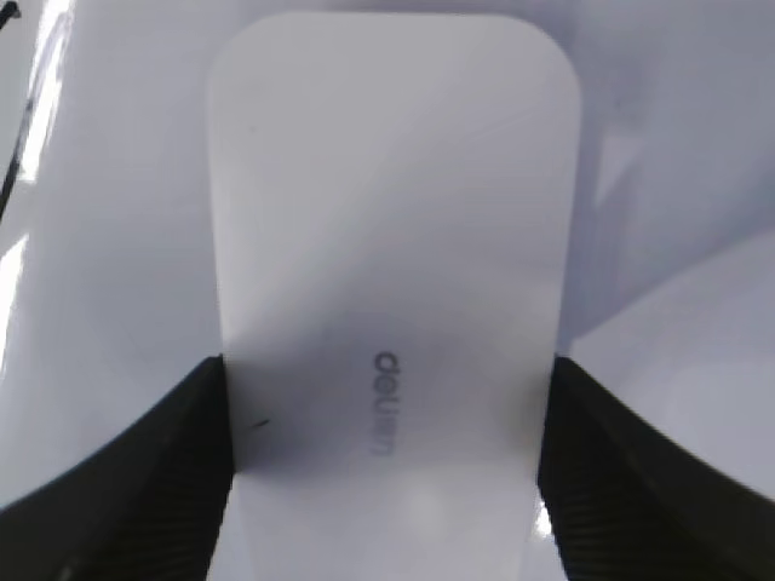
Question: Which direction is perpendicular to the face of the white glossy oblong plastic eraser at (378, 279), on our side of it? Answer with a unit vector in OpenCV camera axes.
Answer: x=0.00, y=0.35, z=-0.94

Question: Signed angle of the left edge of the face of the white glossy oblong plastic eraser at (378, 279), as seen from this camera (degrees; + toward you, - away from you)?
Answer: -1

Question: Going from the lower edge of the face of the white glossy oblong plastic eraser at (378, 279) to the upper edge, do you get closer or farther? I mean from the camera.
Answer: Closer

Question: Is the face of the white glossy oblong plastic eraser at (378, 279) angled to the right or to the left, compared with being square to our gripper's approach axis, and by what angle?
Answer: To the left by 1 degree

